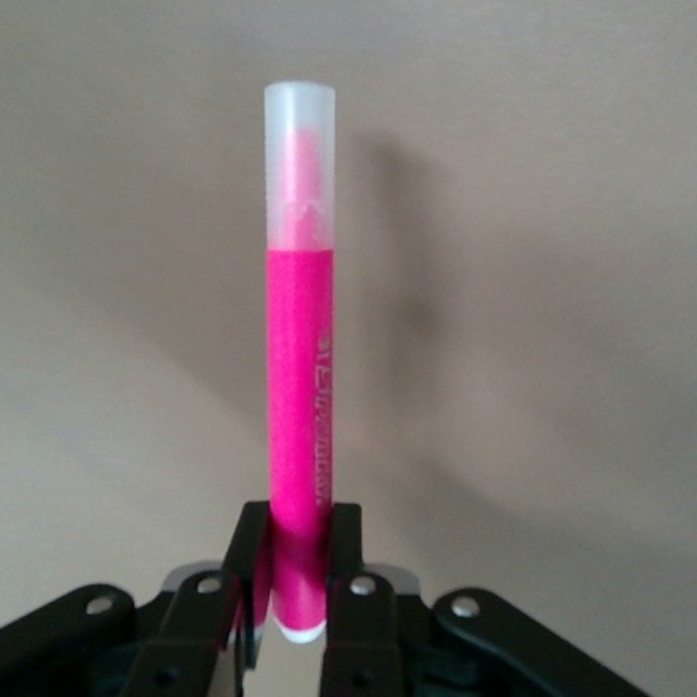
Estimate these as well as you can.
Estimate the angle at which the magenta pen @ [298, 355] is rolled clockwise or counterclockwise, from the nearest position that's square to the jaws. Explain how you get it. Ends: lower [295, 642]; upper [301, 82]
Axis, upper to lower (right, down, forward): x=-0.02, y=0.98, z=0.18
Fingers: x=-0.01, y=-0.16, z=0.99
Result: CW by 2°
